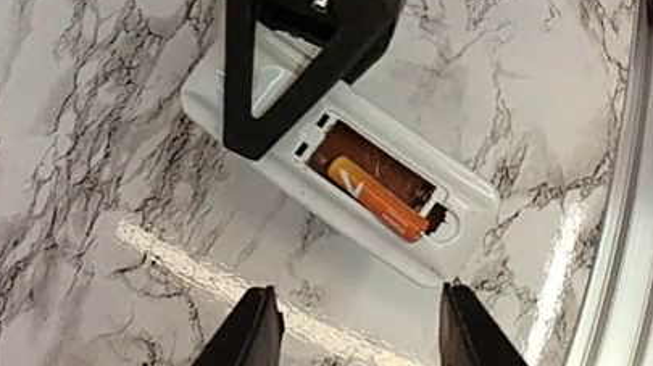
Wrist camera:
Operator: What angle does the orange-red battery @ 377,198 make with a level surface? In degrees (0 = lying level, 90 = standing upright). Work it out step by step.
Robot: Ends: right 421,235; left 332,161
Axis, left to right (right, down, forward): [0.74, 0.65, -0.18]
Up: [-0.04, -0.34, -0.94]
Result: 4 degrees
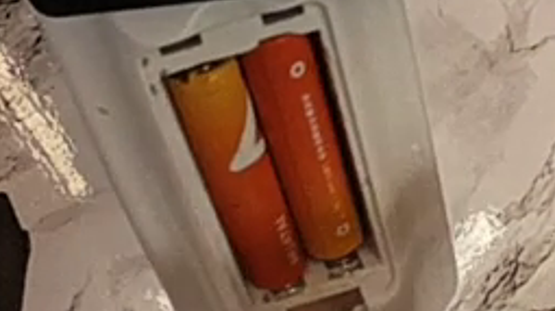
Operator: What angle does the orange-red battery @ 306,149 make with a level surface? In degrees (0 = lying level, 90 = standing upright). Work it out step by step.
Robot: Ends: upper 274,38; lower 338,259
Axis, lower to upper (right, down, forward): [-0.24, -0.77, -0.60]
Up: [0.24, -0.10, -0.97]
Result: 36 degrees
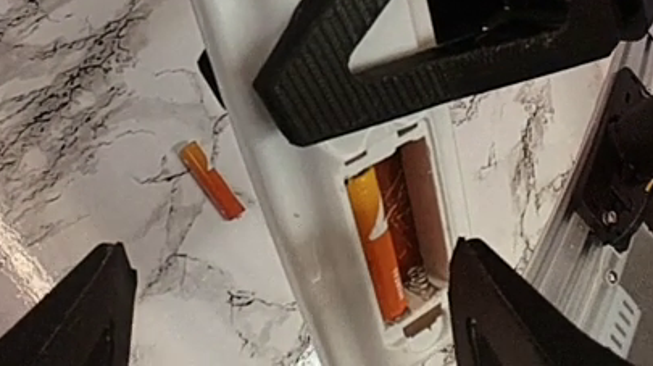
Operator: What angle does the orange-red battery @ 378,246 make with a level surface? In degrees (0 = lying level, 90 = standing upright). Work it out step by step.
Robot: Ends: lower 397,320; upper 358,172
Axis, upper to lower (right, down, forward): [0.25, 0.85, 0.47]
Up: [0.45, -0.28, -0.85]
Result: 32 degrees
